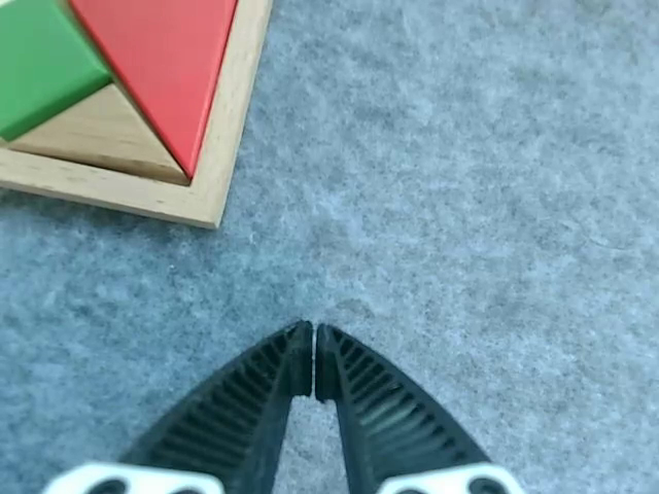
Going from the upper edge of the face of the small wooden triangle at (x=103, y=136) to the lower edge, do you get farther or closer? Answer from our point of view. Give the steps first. Normal (right, down, forward): [0.10, -0.17, -0.98]
Result: closer
